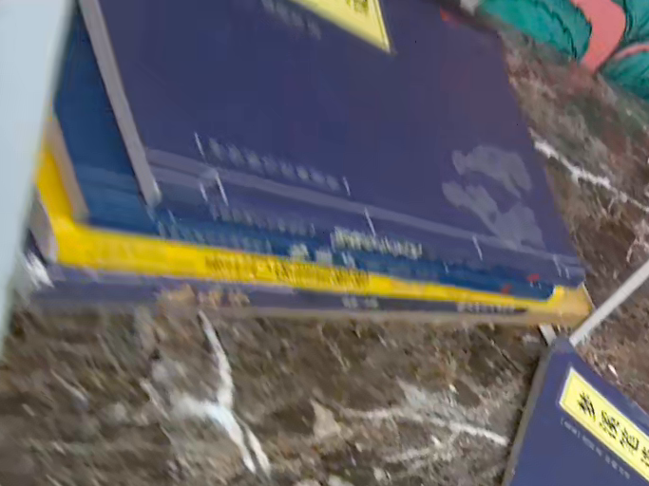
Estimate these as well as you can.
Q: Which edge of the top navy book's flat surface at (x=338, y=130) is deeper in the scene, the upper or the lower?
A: the upper edge
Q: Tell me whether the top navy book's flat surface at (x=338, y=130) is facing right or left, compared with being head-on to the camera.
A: right
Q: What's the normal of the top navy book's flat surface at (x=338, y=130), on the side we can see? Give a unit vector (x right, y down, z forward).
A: x=0.47, y=-0.56, z=-0.68
